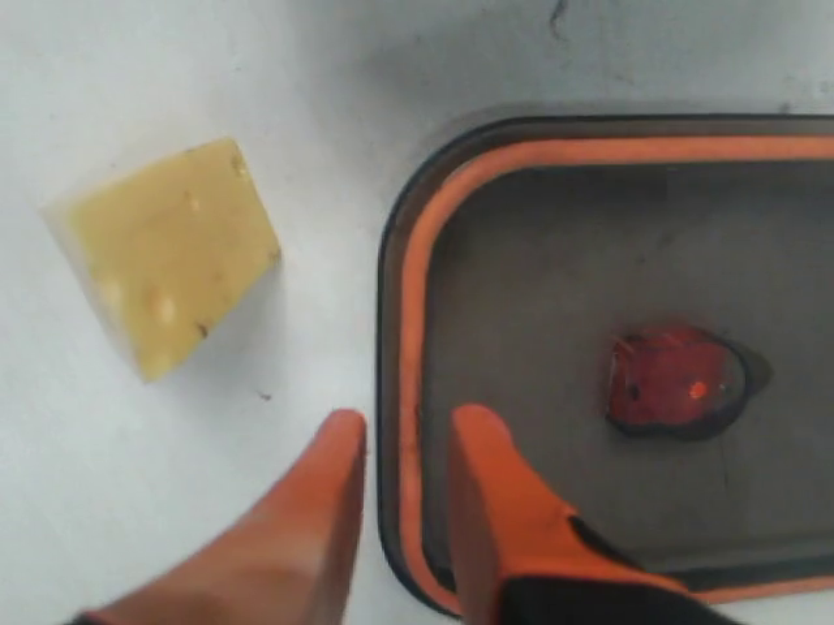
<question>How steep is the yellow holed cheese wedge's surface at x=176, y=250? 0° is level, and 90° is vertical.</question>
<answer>71 degrees</answer>
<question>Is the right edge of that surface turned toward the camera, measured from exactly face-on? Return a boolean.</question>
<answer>false</answer>
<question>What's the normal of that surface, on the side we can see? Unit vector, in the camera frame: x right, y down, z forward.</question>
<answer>(0.94, -0.23, -0.26)</answer>
